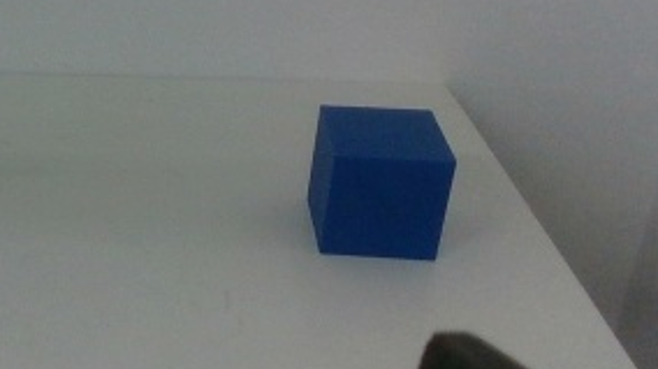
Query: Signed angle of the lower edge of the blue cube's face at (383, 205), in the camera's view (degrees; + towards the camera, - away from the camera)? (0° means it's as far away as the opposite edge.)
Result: -36
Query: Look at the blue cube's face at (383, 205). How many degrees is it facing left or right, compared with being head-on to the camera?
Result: 9 deg right.
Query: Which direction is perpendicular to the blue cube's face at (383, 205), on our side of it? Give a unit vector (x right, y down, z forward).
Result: (0.10, 0.56, -0.82)
